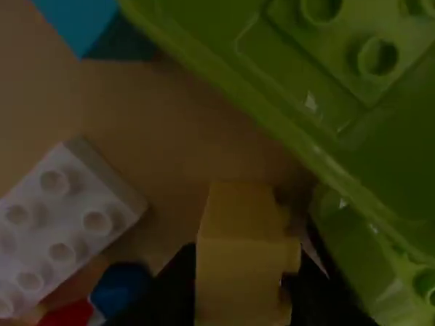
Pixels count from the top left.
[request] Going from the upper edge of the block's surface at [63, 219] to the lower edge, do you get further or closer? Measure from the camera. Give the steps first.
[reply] Normal (right, down, forward): (-0.07, 0.29, -0.96)
Result: Further
